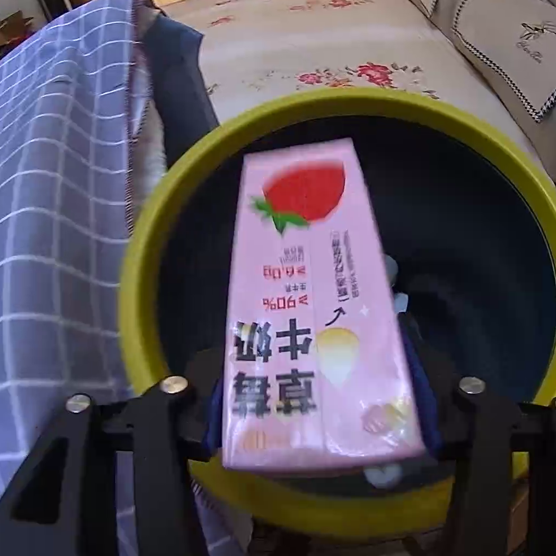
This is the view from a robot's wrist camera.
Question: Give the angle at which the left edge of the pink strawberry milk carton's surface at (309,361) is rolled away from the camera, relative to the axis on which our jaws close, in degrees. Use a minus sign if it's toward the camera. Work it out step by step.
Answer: Normal (right, down, forward): (-0.15, -0.58, -0.80)
Line between the fingertips: (0.99, 0.01, -0.13)
Result: 3

